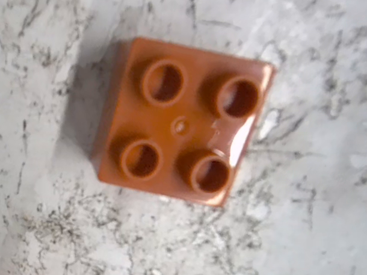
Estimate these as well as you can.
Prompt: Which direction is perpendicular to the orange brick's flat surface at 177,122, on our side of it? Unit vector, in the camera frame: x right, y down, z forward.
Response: x=0.32, y=0.21, z=-0.92

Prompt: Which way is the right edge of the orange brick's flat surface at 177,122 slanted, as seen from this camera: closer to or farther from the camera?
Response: farther

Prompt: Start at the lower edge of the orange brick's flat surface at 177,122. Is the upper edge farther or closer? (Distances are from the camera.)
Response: closer

